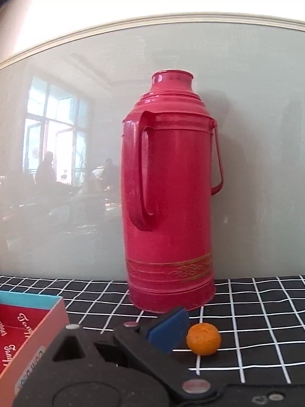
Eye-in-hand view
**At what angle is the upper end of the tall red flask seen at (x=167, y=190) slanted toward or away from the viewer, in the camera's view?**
toward by 6 degrees

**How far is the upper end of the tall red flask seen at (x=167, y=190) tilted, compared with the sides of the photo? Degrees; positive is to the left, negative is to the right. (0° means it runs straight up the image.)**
1

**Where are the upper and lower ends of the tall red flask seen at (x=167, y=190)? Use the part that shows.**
(x=173, y=69) and (x=177, y=310)

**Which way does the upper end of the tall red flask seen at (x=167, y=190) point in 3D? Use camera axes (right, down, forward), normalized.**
[-0.06, -0.99, -0.13]

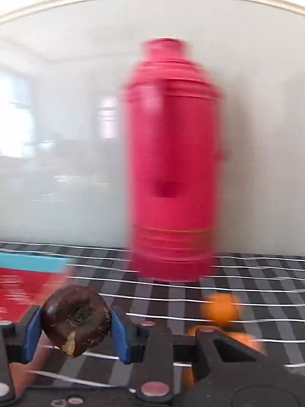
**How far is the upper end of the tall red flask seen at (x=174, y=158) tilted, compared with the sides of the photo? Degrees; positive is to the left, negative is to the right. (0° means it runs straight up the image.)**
0

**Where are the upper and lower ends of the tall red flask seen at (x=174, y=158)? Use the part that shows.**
(x=168, y=38) and (x=167, y=280)

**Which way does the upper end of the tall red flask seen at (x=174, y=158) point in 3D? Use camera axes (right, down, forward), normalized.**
[0.04, -0.97, -0.24]

